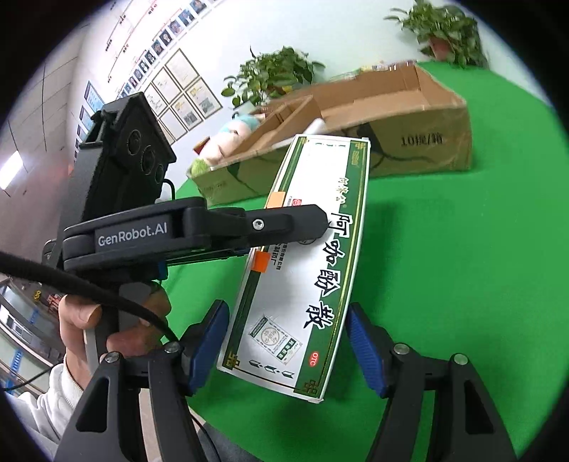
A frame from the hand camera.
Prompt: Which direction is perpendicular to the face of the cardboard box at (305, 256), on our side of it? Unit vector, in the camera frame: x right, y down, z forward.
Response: [-0.20, -0.43, -0.88]

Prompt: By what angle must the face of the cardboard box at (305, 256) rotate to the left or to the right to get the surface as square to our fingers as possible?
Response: turn it 14 deg to the right

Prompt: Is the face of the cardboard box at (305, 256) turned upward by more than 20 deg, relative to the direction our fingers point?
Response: yes

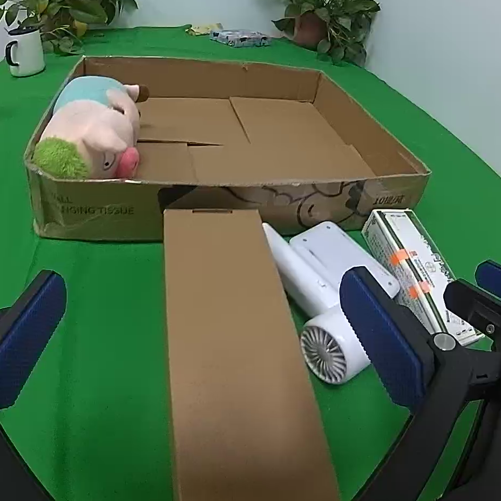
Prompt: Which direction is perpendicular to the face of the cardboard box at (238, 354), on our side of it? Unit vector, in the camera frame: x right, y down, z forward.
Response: [0.16, -0.69, -0.71]

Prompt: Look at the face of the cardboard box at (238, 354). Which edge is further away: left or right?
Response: the right edge

